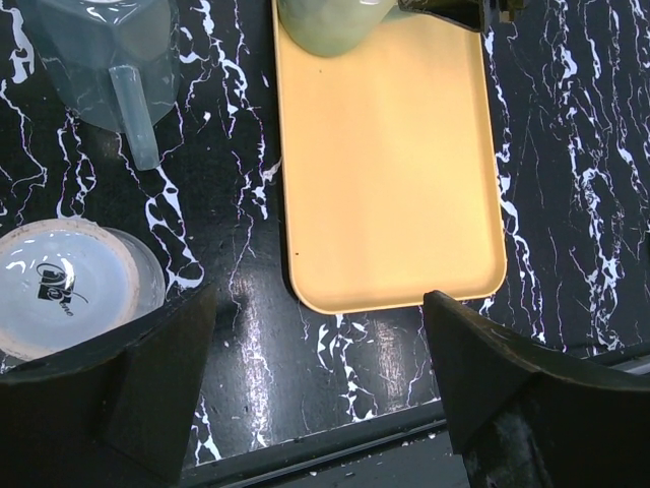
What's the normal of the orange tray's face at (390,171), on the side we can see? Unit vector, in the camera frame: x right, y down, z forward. (0.37, -0.11, -0.92)
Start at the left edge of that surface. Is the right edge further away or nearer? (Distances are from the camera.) Further away.
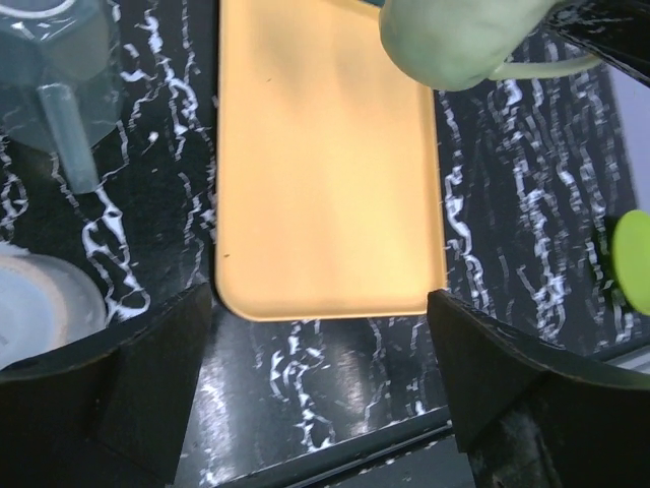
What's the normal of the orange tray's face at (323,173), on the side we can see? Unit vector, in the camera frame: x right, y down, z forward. (0.46, -0.15, -0.88)
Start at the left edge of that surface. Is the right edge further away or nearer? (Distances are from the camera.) Further away.
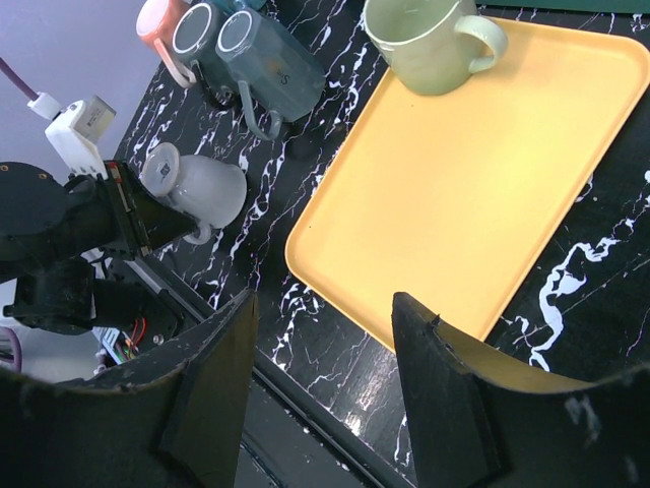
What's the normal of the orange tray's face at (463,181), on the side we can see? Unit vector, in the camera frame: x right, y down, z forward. (-0.52, -0.24, -0.82)
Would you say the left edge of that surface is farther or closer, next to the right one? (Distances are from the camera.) Farther.
